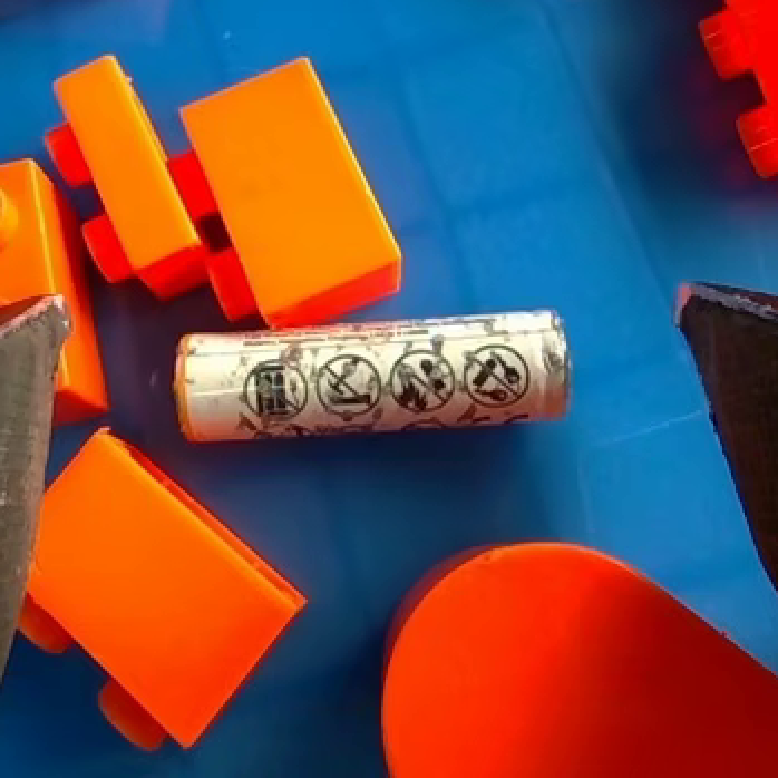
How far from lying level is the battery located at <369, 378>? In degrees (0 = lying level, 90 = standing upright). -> 1°
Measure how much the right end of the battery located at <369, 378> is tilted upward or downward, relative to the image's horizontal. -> Upward by 3°
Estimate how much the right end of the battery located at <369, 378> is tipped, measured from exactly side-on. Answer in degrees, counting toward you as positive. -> -1
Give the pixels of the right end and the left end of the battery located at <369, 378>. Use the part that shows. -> <570, 368> and <174, 388>
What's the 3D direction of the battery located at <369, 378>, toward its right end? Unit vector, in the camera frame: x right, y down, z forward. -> (1.00, -0.06, 0.04)
